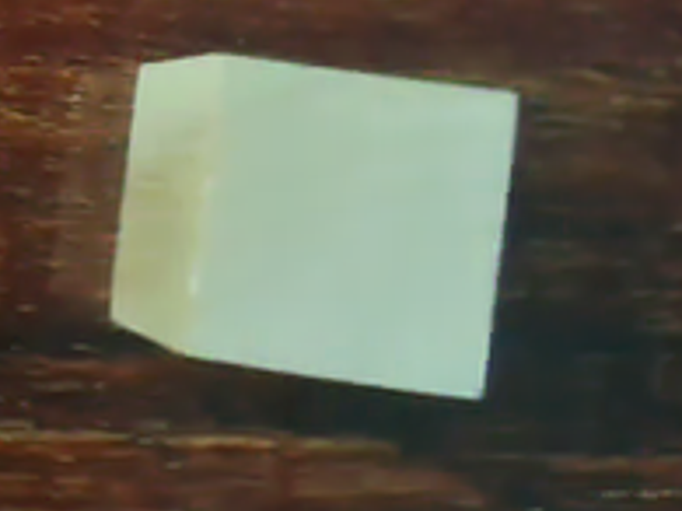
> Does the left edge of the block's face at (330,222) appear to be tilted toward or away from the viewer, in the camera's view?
Toward.
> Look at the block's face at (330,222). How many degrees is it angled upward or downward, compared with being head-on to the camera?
Down by 2 degrees.
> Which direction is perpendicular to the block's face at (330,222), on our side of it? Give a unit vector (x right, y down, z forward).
[0.36, 0.05, -0.93]
